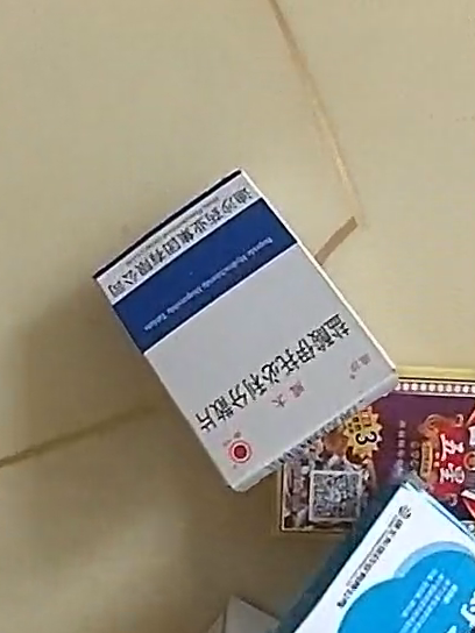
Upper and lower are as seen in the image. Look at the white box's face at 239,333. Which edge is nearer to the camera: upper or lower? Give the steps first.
Normal (right, down, forward): (-0.22, -0.26, -0.94)
Result: The lower edge.
